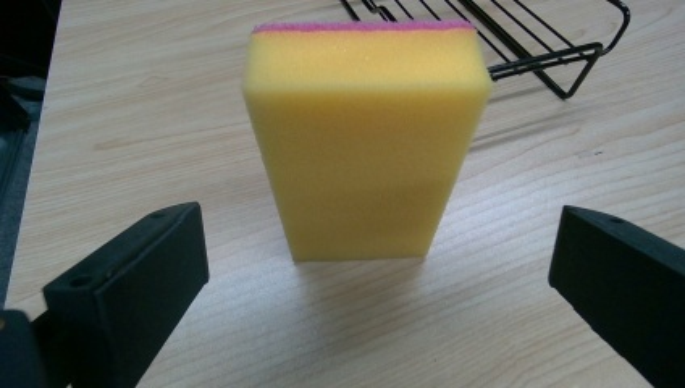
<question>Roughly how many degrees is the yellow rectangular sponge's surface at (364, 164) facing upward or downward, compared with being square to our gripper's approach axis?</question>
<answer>37° down</answer>
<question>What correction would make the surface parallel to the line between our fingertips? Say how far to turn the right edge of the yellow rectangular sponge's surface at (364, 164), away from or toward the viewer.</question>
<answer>Turn it 2° toward the viewer</answer>
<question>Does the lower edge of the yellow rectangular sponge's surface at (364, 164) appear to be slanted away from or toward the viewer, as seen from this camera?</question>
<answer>Away</answer>
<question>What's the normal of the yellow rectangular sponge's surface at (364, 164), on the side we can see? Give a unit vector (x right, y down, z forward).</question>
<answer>[0.03, 0.81, -0.58]</answer>
